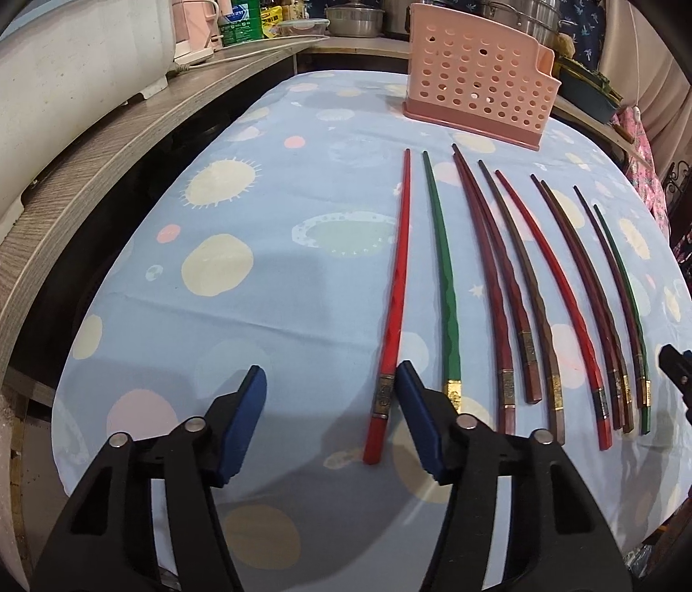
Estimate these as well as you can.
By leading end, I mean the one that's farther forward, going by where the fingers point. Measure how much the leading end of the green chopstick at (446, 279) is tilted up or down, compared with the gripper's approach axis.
Up by 44°

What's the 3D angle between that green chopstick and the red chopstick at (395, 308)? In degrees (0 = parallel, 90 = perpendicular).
4°

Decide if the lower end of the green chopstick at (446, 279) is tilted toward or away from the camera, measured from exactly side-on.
Toward the camera

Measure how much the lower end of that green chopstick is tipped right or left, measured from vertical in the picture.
Right by 6°

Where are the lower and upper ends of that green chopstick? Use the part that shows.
(450, 409) and (424, 151)

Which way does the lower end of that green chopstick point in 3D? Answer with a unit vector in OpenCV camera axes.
[-0.12, 0.85, -0.51]

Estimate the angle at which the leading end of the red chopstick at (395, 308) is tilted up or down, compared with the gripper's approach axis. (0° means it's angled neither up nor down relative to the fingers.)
Up by 44°

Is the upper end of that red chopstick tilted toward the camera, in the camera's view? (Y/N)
N

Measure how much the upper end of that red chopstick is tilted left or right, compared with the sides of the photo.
Right by 7°

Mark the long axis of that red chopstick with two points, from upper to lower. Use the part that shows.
(407, 149) and (368, 465)

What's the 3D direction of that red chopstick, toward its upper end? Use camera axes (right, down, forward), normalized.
[0.19, -0.84, 0.51]

